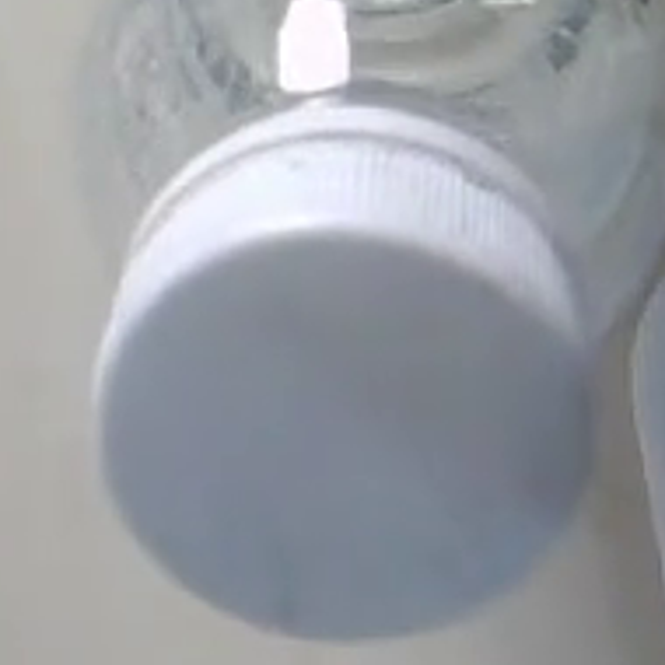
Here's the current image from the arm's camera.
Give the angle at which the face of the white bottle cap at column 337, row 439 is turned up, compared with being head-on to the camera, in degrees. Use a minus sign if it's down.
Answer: -33
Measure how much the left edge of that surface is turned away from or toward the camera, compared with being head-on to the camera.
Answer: 4 degrees away
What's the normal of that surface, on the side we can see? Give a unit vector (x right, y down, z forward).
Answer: [-0.06, 0.49, -0.87]
